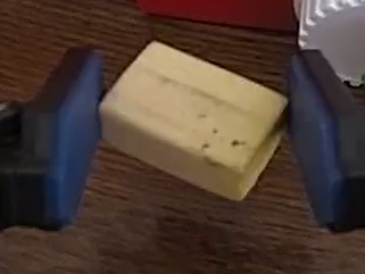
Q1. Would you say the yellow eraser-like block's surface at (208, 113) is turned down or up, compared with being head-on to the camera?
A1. Up.

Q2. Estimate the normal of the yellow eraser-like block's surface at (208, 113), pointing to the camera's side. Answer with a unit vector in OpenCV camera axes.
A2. x=0.00, y=-0.53, z=-0.85

